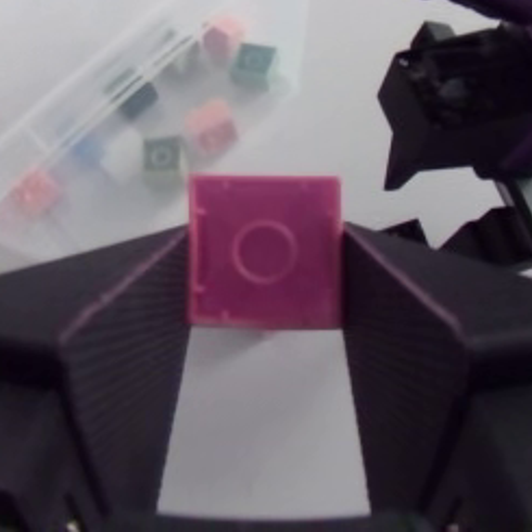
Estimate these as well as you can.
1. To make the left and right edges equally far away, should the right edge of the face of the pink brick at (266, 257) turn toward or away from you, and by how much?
turn it away from me by 1 degree
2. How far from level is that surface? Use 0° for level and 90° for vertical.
24 degrees
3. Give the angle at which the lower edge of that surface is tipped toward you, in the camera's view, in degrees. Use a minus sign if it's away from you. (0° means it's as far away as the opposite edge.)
-5
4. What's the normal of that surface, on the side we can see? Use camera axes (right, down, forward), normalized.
[-0.01, 0.10, -0.99]
